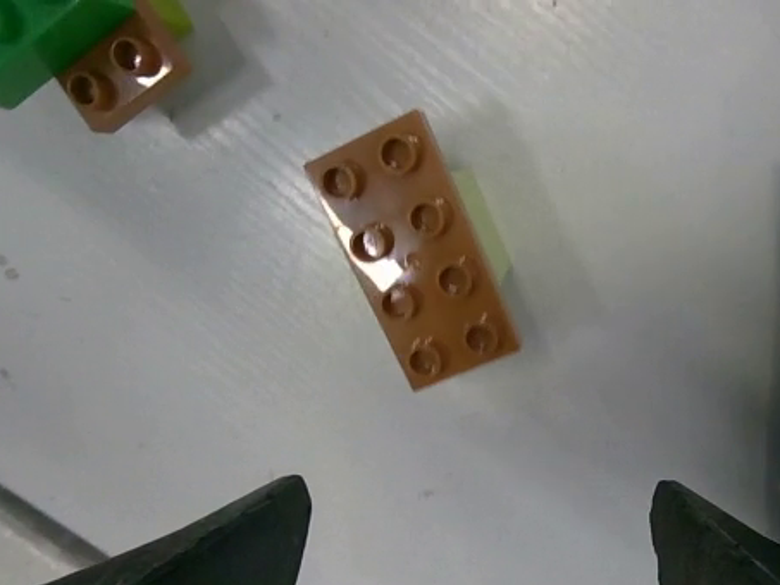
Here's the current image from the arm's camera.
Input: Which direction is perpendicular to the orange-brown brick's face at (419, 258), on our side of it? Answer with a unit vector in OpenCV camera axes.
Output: [-0.19, 0.15, -0.97]
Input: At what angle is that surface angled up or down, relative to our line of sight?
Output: 6 deg down
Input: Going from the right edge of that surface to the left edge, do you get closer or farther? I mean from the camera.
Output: farther
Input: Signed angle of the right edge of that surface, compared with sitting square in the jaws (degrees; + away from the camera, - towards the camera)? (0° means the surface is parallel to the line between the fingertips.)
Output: -2
